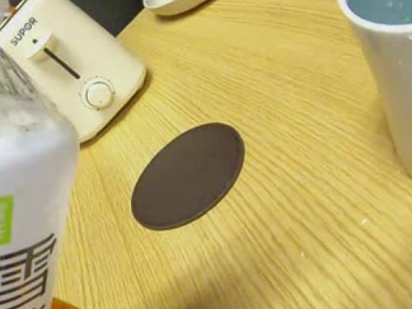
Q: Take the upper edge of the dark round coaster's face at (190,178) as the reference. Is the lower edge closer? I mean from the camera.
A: Yep.
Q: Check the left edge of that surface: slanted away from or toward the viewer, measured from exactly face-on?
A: Away.
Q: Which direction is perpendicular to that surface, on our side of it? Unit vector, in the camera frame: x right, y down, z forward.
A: x=-0.52, y=-0.59, z=-0.61
